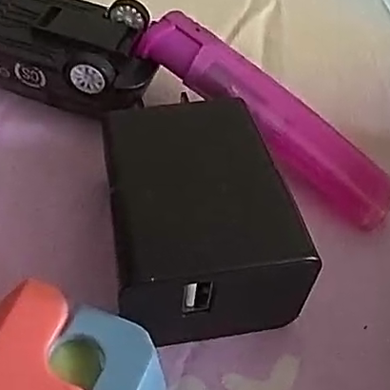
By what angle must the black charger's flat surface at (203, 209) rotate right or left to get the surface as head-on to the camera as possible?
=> turn it left by 7°
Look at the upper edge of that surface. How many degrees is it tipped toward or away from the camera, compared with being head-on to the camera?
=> away by 38°
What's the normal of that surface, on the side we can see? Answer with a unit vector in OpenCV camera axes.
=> x=0.08, y=-0.63, z=-0.77
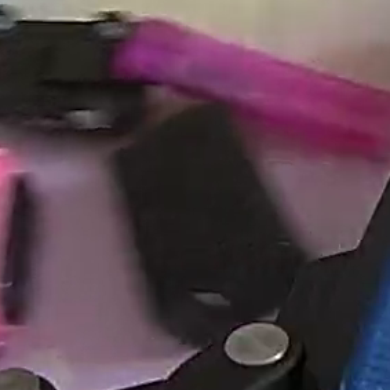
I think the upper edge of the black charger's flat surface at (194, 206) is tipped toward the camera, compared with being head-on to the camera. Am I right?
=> no
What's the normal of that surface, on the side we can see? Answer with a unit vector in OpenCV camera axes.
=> x=-0.40, y=-0.41, z=-0.82
